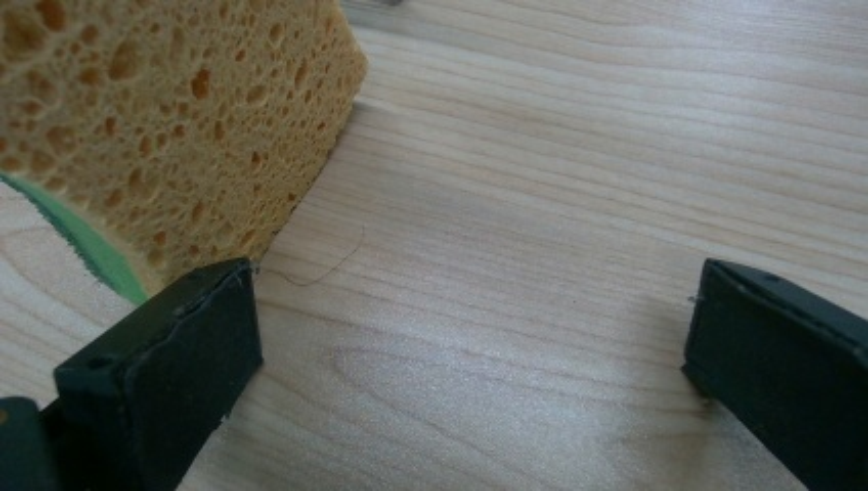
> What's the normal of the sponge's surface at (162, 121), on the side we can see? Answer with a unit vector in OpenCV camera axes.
(0.90, 0.36, -0.23)
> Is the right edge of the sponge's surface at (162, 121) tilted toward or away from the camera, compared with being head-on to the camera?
away
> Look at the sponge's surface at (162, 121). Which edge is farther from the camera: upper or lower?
lower
